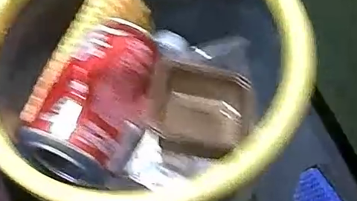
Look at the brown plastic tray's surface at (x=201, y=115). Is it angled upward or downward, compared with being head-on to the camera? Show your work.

Normal (right, down, forward): x=-0.01, y=-0.51, z=-0.86
Result: up

